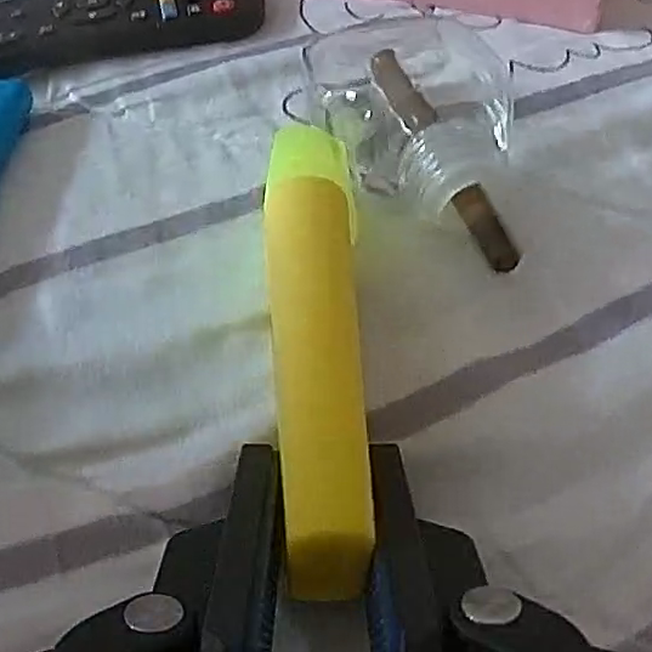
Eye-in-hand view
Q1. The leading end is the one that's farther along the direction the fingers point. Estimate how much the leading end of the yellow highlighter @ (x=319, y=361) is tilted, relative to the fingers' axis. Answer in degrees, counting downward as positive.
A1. -37

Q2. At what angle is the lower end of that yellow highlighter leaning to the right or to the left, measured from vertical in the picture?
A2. Right by 3 degrees.

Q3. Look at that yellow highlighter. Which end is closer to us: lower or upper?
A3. Lower.

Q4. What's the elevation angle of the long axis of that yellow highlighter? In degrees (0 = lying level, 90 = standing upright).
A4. 3 degrees.

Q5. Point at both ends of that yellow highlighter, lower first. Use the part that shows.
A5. (x=332, y=602) and (x=305, y=120)

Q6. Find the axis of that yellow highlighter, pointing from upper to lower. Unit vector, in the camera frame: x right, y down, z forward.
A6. x=0.05, y=0.82, z=-0.57

